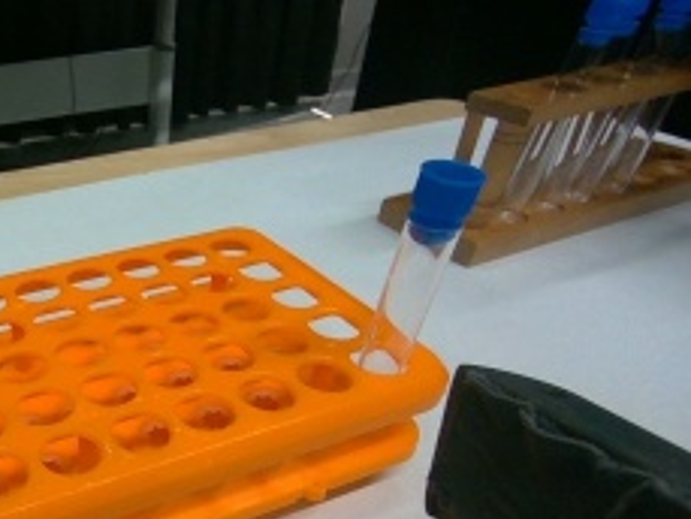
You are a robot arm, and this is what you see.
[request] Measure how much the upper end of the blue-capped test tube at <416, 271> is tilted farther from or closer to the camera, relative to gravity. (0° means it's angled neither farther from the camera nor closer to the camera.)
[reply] Closer by 3 degrees
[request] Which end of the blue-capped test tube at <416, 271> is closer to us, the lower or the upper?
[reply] Upper
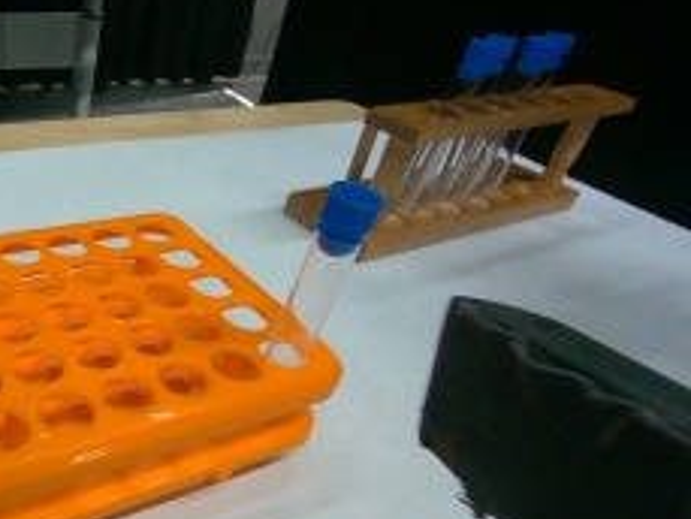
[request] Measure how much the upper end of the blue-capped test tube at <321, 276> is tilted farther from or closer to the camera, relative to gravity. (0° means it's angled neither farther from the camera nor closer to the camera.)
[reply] Closer by 2 degrees
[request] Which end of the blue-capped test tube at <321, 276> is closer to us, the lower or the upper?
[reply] Upper
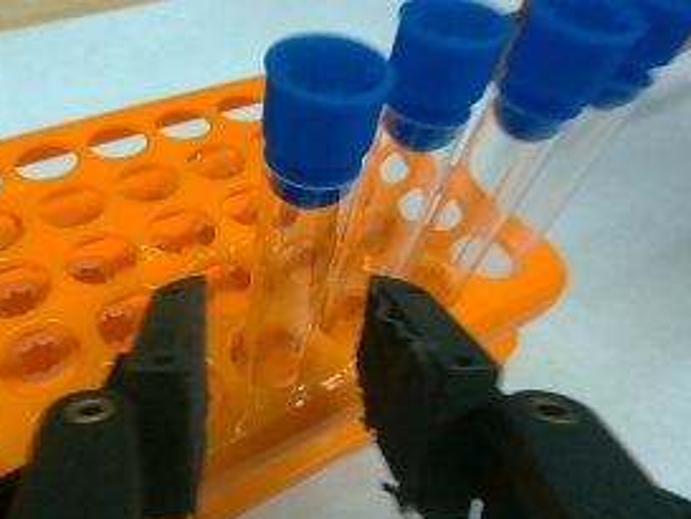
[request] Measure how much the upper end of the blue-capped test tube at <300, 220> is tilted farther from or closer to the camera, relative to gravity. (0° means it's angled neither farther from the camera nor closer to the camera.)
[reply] Closer by 5 degrees
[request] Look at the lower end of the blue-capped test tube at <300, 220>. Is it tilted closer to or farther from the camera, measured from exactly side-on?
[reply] Farther
